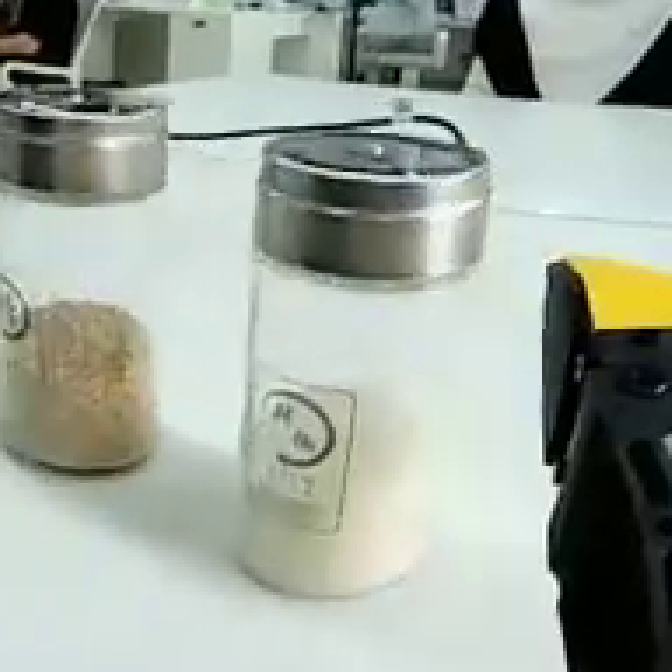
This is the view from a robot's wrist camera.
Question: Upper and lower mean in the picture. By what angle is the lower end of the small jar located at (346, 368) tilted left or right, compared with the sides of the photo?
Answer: left by 6 deg

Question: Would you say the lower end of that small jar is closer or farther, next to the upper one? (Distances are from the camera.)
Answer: farther

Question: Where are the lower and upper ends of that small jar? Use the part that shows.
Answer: (318, 597) and (364, 133)

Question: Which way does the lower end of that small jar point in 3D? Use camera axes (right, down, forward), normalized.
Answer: x=-0.06, y=0.90, z=0.44

